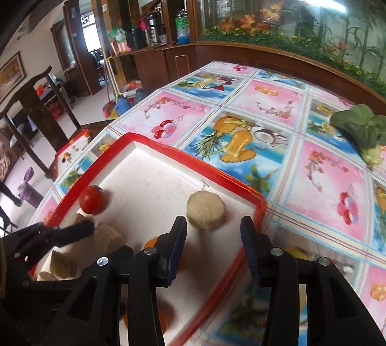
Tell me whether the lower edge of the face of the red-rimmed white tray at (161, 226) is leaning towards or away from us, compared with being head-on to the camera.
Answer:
towards
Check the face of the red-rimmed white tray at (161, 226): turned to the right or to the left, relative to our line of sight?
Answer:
left
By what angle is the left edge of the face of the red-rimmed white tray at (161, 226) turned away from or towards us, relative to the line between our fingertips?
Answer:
3 degrees away
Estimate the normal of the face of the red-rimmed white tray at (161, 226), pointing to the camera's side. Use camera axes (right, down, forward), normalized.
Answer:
x=-0.14, y=-0.59, z=-0.79
